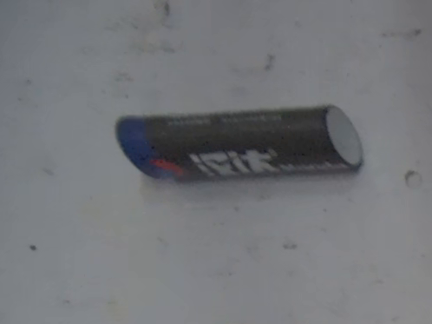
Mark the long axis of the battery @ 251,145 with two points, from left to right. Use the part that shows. 123,152 and 359,138
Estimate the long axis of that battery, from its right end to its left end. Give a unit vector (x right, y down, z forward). [-0.72, 0.21, 0.66]
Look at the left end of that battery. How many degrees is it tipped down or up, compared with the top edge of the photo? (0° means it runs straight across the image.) 3 deg down
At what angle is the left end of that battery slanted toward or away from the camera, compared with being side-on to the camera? 40 deg away from the camera
